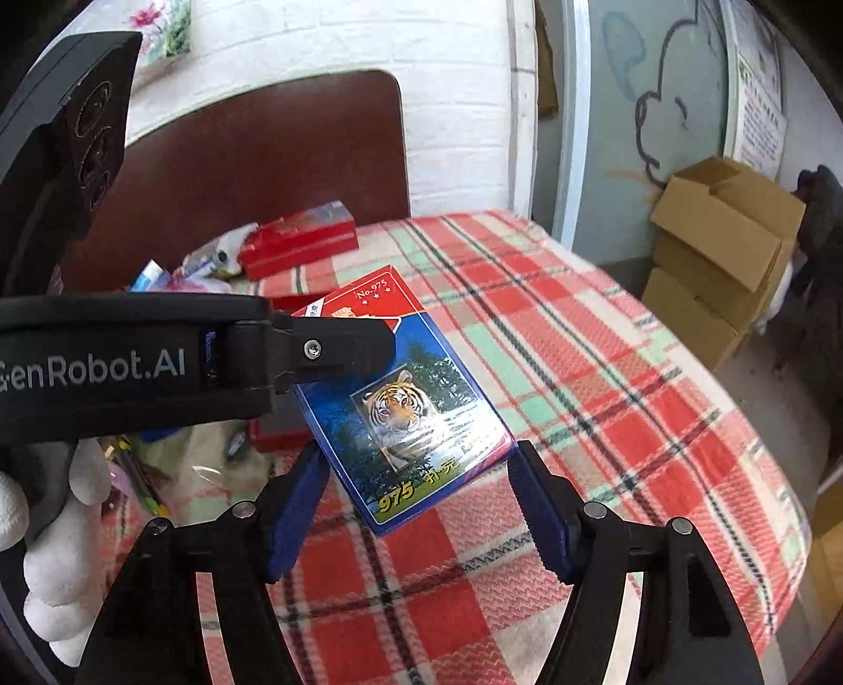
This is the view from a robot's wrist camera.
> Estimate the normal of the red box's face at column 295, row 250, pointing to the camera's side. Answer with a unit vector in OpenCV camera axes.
(0.36, 0.58, -0.73)
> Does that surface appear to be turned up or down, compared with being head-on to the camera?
Down.
